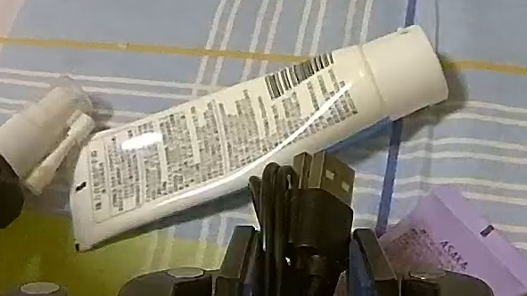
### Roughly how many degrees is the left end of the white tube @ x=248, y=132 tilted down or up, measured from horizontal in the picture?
Down by 21°.

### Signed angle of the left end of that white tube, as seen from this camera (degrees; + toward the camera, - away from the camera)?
-19

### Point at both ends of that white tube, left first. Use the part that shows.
x=59, y=205 and x=437, y=57

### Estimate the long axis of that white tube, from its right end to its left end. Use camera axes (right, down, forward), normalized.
(-0.89, 0.34, 0.29)

